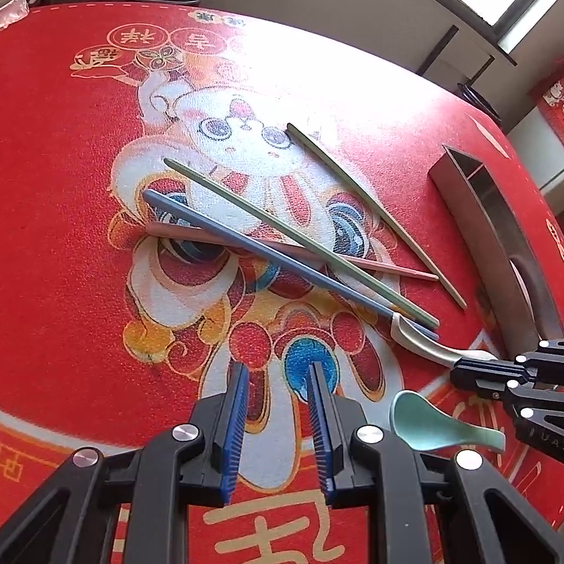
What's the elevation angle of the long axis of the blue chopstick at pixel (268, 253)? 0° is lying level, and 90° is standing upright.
3°
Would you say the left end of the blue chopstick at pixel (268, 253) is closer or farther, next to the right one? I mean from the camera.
Closer
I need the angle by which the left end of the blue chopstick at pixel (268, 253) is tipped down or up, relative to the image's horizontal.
Up by 26°
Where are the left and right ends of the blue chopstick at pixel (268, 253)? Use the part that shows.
(142, 193) and (393, 316)
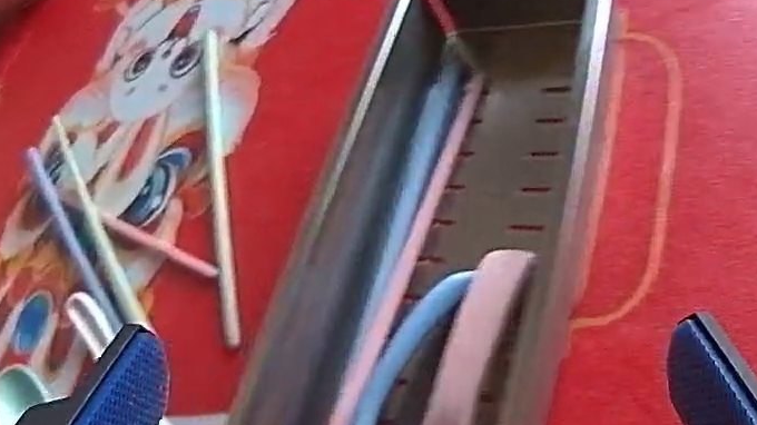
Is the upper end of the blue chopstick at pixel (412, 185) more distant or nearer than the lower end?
More distant
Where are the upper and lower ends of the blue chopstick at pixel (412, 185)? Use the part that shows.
(454, 56) and (370, 313)
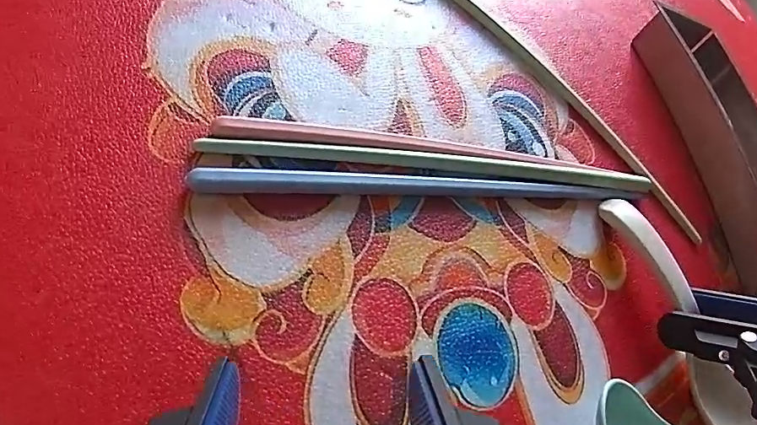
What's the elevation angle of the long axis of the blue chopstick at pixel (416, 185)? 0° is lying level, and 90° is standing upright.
0°
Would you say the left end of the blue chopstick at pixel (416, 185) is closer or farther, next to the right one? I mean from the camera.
Closer
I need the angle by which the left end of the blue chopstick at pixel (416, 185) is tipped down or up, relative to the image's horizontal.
Up by 2°
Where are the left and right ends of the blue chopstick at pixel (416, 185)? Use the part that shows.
(186, 181) and (645, 196)
